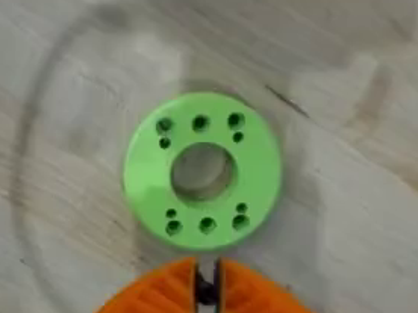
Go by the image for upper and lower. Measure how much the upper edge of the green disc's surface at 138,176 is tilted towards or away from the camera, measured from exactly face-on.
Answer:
13° towards the camera
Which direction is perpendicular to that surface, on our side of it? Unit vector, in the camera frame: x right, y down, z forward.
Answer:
x=0.08, y=0.18, z=-0.98
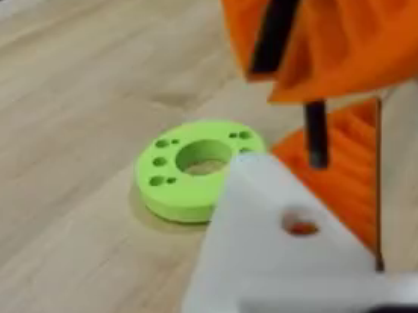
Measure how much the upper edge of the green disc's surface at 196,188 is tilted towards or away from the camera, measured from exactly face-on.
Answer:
46° away from the camera
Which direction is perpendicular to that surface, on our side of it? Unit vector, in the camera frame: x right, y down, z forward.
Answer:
x=-0.12, y=-0.74, z=-0.66
